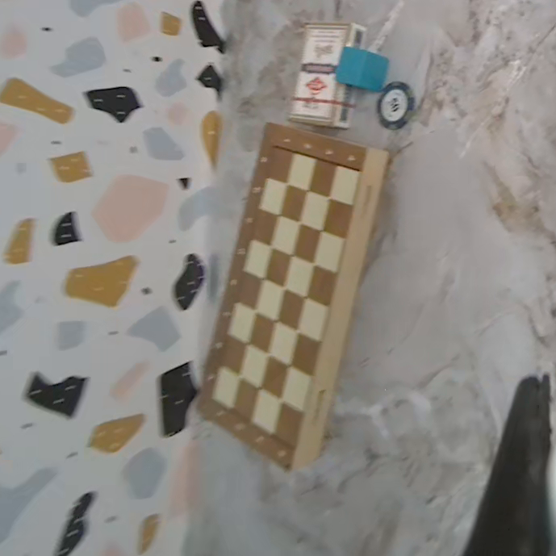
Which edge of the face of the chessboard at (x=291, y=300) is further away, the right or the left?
the left edge
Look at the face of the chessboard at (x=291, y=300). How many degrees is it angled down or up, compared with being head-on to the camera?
6° down
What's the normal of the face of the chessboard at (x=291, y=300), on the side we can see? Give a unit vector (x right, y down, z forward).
[-0.75, 0.05, -0.66]
